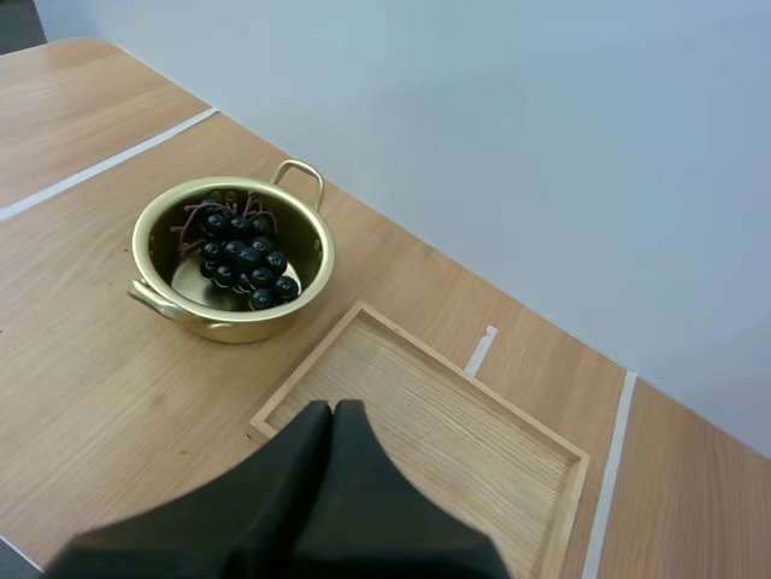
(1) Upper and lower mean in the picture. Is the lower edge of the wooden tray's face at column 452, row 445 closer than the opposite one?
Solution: yes
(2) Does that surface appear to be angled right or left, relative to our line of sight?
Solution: right
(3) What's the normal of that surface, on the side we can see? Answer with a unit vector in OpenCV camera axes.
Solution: [0.27, -0.59, -0.76]
